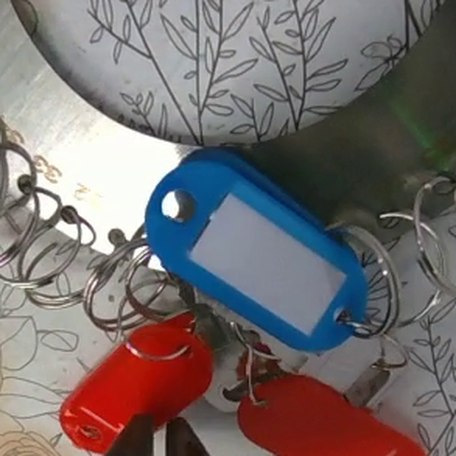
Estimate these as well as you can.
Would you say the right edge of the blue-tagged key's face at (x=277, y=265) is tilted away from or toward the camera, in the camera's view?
away from the camera
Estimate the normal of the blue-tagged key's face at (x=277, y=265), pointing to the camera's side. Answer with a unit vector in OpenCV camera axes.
x=0.25, y=-0.02, z=-0.97
